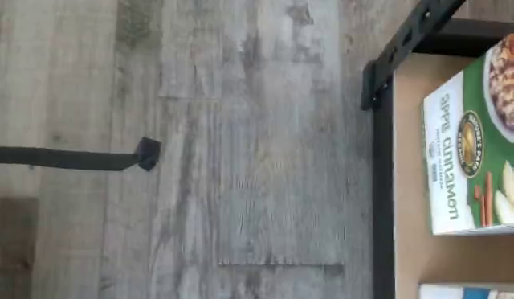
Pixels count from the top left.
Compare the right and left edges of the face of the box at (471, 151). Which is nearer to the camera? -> Right.
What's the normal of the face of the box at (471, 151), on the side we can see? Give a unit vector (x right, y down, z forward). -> x=-1.00, y=0.00, z=-0.10
